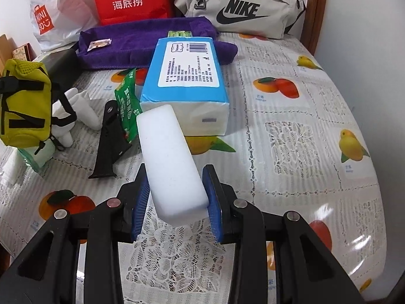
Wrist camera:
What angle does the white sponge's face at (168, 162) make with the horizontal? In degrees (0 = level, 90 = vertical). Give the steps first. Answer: Normal (right, down, forward): (-0.09, -0.48, -0.87)
Up: (0.05, -0.54, -0.84)
Result: 8 degrees
